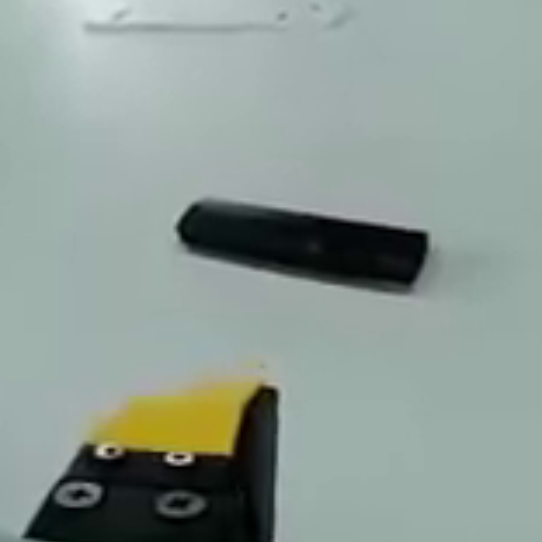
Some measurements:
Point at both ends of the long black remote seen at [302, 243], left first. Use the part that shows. [179, 220] and [427, 262]
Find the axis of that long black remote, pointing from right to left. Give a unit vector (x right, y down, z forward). x=-0.88, y=-0.15, z=0.46
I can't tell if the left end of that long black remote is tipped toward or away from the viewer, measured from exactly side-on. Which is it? away
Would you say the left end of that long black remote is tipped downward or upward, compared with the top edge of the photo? up
